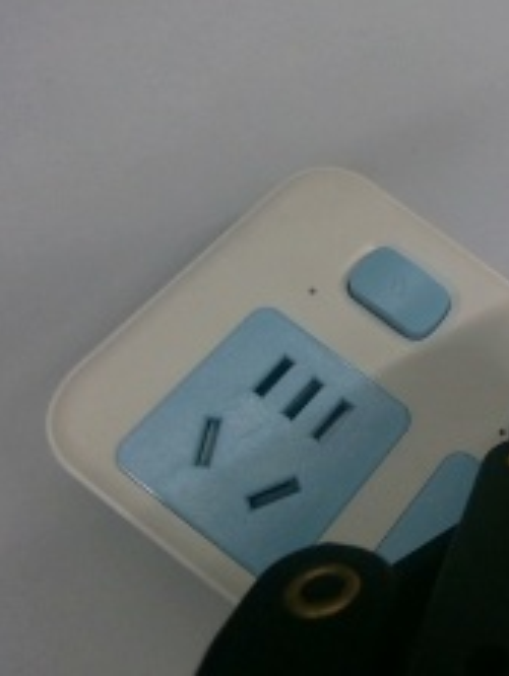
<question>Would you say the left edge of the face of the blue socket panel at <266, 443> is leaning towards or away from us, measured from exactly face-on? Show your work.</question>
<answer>Normal (right, down, forward): x=-0.18, y=-0.33, z=-0.92
Result: Away from us.</answer>
